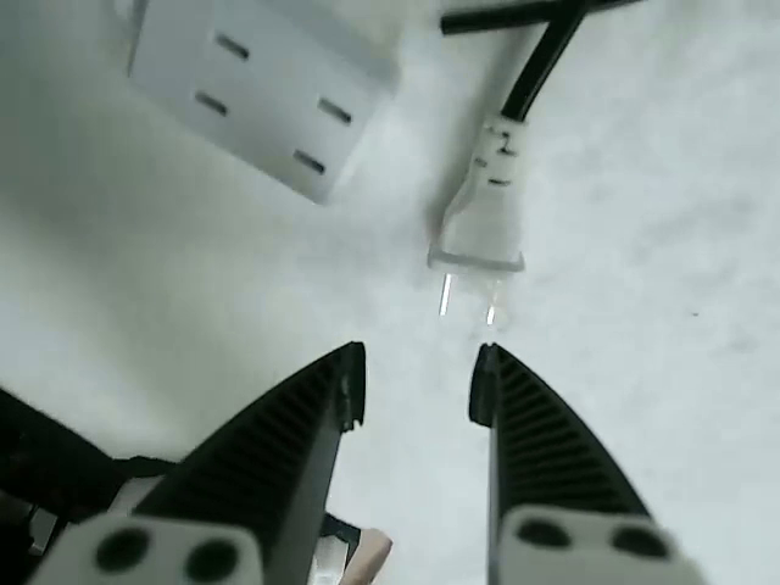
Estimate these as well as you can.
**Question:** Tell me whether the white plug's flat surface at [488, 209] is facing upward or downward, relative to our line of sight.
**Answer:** down

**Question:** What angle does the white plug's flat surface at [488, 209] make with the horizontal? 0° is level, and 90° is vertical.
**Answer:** 2°

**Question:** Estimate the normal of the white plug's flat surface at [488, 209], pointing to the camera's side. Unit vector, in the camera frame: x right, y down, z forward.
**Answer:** (-0.08, 0.58, -0.81)

